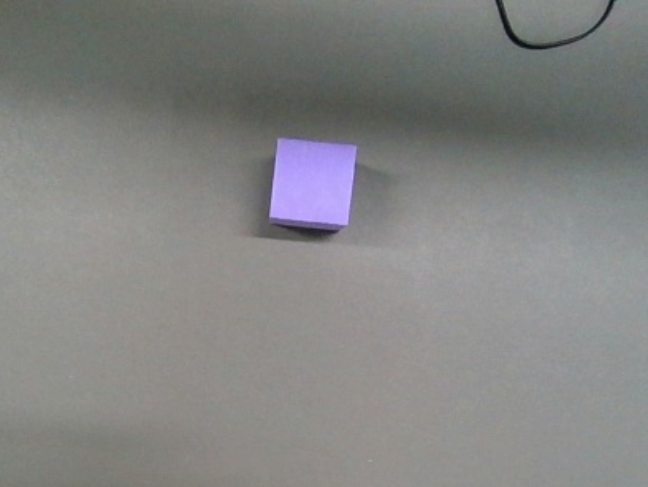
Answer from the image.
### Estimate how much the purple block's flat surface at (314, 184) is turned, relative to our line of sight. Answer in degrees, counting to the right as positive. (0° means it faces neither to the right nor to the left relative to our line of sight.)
2

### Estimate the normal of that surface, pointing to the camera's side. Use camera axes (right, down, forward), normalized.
x=0.06, y=-0.07, z=-1.00

